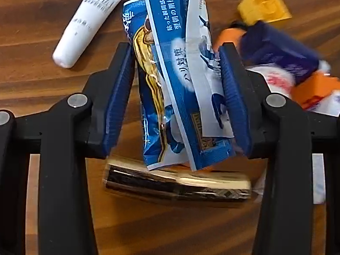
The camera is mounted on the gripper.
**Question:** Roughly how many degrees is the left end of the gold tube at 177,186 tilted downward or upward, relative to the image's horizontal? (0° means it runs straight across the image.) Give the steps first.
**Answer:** Ends: left 104,172; right 251,190
Result: 7° up

